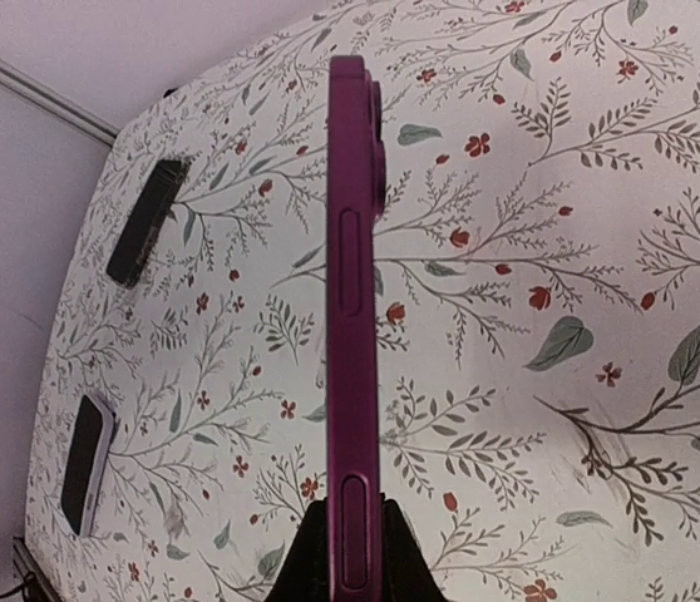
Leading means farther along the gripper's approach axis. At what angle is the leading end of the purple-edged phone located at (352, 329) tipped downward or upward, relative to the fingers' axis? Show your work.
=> Ends: upper (352, 56); lower (352, 601)
Axis, lower to upper (right, down, forward): x=0.00, y=-0.98, z=0.21
Fingers: x=-0.01, y=-0.43, z=0.90
Result: 52° upward
